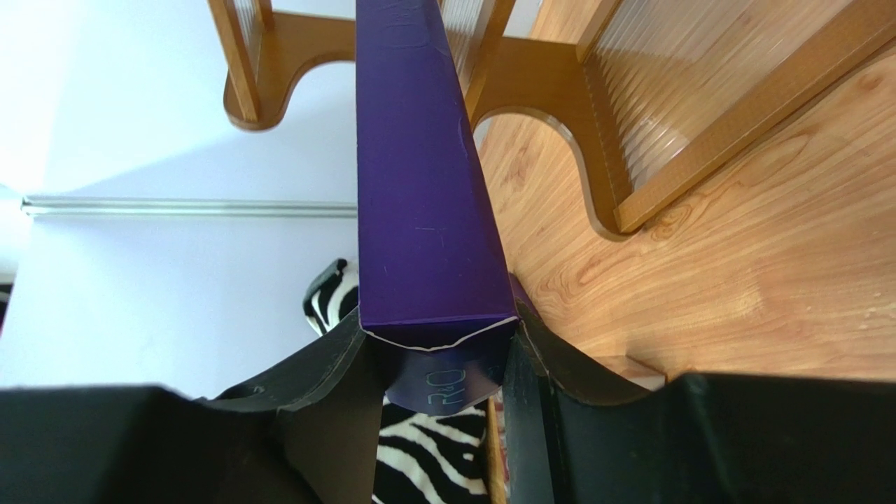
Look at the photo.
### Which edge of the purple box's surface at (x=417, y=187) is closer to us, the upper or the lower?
Lower

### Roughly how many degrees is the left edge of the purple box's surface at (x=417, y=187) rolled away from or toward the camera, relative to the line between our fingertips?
0°

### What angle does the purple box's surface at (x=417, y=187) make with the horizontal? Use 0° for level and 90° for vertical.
82°

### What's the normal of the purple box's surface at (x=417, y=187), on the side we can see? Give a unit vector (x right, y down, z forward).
(-0.01, -0.55, -0.83)

